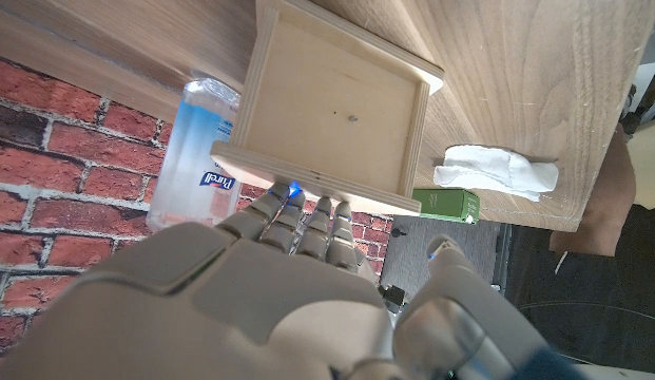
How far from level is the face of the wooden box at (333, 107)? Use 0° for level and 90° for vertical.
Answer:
88 deg
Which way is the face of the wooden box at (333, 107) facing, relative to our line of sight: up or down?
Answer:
up
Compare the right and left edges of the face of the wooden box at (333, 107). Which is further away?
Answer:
the right edge
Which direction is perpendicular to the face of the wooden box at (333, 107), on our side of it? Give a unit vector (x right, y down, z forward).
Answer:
x=0.23, y=-0.11, z=-0.97
